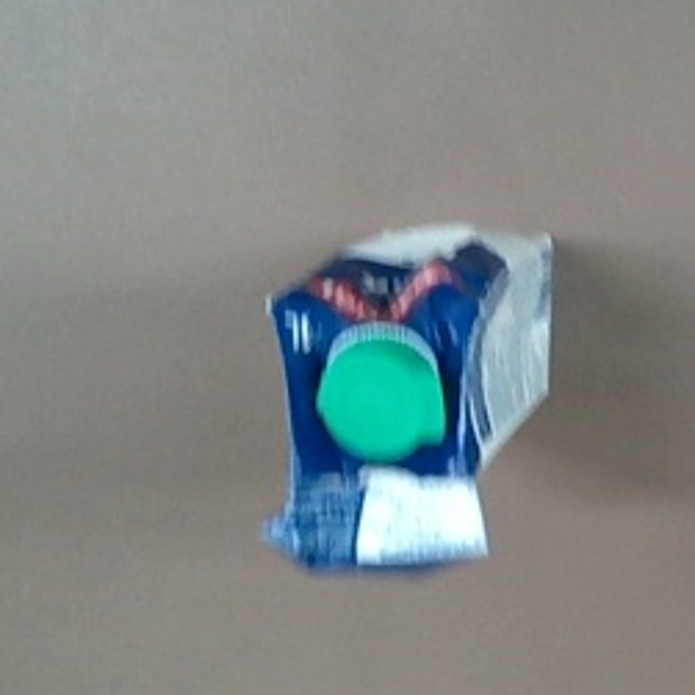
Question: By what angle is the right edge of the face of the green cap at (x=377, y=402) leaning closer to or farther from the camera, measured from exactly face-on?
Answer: closer by 16 degrees

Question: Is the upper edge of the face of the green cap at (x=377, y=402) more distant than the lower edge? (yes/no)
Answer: no

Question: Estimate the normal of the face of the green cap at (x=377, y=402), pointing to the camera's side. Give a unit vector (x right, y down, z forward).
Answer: [-0.28, 0.24, -0.93]

